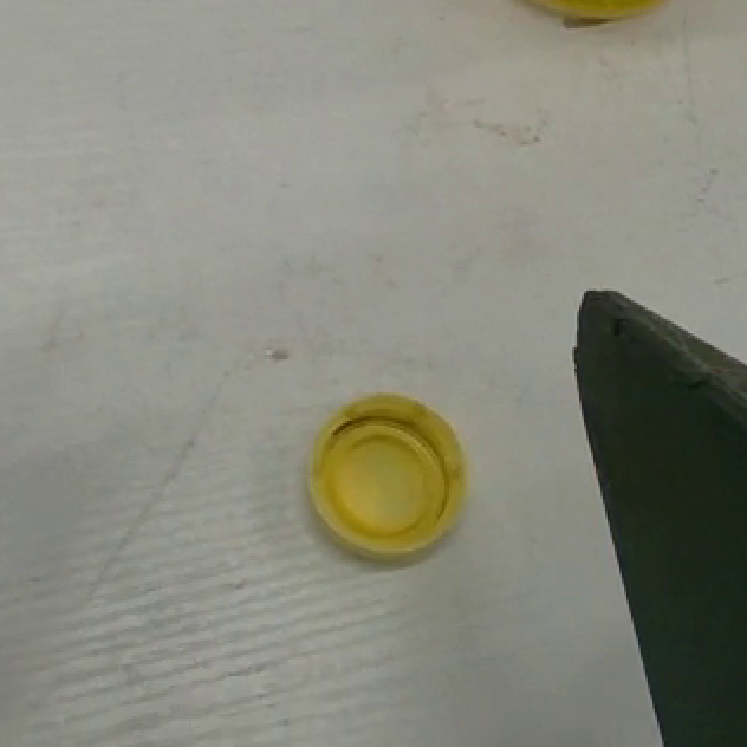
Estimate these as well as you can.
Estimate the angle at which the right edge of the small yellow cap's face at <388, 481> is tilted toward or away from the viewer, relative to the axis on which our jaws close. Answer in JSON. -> {"direction": "away", "degrees": 6}
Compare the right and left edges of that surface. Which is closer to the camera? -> Left
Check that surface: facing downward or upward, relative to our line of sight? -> Up
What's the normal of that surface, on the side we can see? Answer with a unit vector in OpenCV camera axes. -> x=0.15, y=-0.32, z=-0.93
